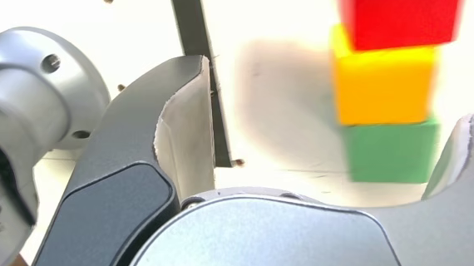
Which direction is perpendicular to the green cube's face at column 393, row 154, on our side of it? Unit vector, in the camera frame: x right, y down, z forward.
(-0.12, 0.67, -0.73)

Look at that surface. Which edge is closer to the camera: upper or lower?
upper

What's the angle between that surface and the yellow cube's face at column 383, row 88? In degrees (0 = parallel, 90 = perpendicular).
3°

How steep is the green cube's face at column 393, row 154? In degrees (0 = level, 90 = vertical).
4°

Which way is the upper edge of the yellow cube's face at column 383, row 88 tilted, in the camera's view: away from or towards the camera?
towards

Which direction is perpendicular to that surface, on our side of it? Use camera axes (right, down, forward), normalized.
(-0.13, 0.63, -0.76)

